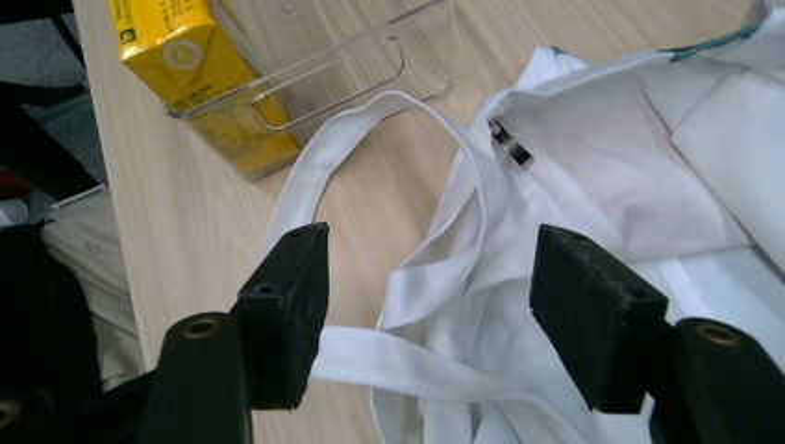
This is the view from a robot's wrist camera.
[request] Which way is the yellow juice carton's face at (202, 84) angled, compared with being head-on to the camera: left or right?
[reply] right
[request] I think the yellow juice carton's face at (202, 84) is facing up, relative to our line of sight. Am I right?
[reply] no
